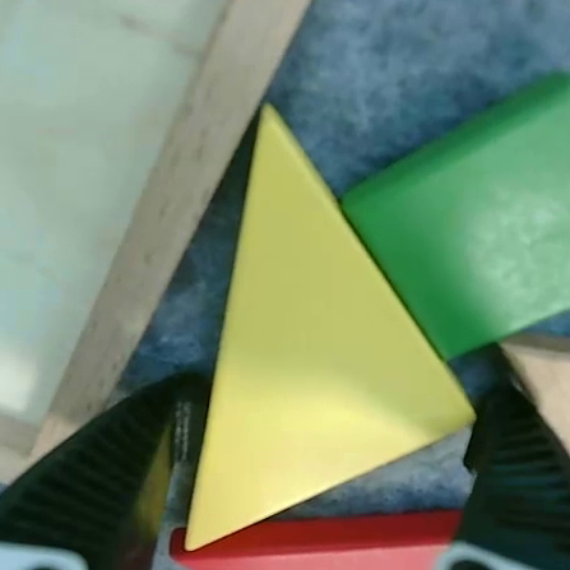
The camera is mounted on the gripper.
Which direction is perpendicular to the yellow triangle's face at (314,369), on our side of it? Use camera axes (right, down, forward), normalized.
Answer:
[0.06, 0.47, -0.88]
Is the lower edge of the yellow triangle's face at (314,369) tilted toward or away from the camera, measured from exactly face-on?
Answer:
Away
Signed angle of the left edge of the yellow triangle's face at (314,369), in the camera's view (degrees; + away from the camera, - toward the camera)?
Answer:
-7
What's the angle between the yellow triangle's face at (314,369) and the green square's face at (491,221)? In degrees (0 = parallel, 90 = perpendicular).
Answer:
3°
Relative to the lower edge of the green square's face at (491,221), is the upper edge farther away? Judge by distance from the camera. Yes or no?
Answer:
No
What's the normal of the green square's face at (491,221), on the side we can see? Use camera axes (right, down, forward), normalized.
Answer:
[0.02, 0.47, -0.88]
